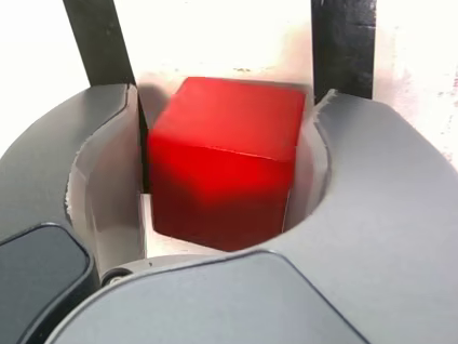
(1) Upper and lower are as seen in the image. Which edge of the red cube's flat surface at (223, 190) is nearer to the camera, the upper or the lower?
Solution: upper
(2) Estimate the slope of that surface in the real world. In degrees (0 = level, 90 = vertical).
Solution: 16 degrees
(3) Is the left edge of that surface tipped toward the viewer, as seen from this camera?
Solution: nope
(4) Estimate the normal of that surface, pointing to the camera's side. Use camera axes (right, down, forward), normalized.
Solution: x=-0.29, y=0.49, z=-0.82
